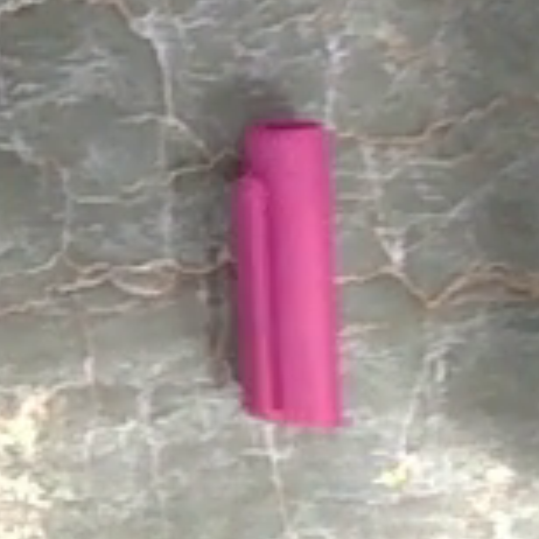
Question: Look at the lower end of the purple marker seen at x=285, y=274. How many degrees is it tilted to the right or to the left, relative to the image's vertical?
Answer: to the right by 2°

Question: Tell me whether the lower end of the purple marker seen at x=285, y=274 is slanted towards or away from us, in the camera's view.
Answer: away from us

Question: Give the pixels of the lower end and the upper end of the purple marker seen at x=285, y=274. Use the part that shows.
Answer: x=290, y=426 and x=281, y=123

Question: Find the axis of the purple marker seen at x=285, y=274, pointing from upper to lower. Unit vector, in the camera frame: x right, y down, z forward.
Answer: [0.03, 0.97, 0.23]

